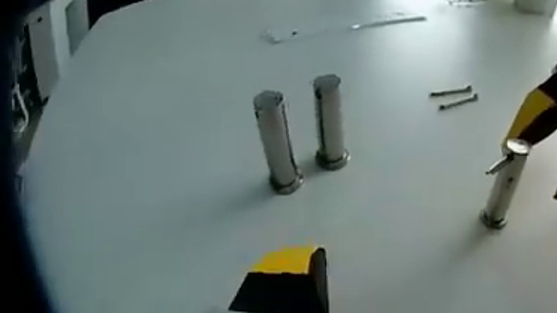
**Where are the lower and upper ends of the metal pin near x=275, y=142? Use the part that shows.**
x=290, y=193 and x=264, y=91

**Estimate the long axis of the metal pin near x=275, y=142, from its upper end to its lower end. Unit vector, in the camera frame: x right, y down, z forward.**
x=0.21, y=0.76, z=0.62

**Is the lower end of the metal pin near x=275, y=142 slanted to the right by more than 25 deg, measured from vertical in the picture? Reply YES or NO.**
NO

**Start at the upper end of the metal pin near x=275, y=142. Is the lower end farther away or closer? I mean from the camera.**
farther away

